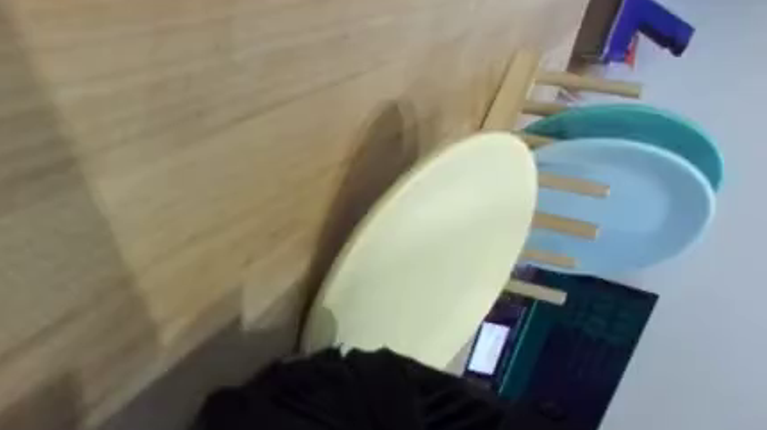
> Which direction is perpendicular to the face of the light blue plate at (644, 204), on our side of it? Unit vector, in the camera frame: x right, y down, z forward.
x=-0.24, y=0.75, z=-0.62
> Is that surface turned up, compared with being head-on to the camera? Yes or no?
No
